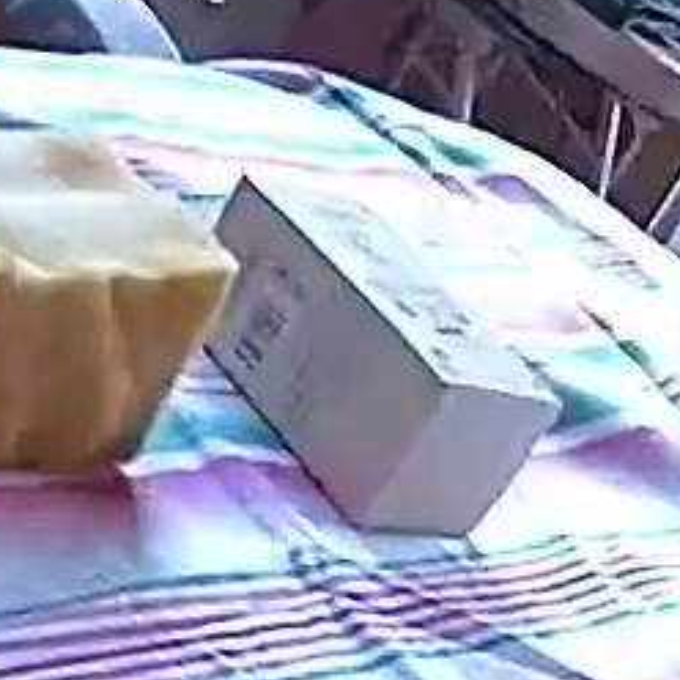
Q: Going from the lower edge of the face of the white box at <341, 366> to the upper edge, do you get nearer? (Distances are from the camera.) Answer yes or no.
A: no
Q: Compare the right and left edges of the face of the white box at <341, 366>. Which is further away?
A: left
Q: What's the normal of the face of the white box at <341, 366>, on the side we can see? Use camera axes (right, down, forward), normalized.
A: x=-0.65, y=-0.11, z=-0.75
